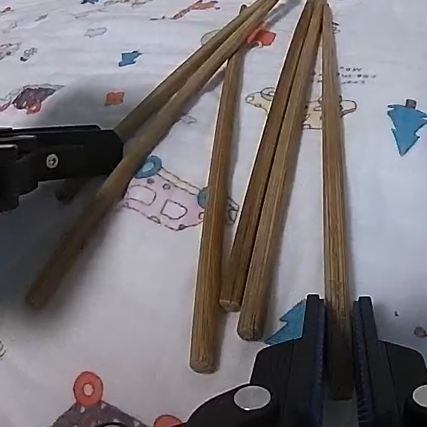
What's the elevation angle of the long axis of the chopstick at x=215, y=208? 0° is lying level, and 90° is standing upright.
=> 1°
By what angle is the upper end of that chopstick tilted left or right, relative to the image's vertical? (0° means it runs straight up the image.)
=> right by 6°
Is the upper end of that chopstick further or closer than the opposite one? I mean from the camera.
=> further
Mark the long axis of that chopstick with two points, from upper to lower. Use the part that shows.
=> x=239, y=43 and x=202, y=373
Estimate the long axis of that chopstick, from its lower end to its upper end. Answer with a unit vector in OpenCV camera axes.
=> (0.09, -0.75, 0.66)
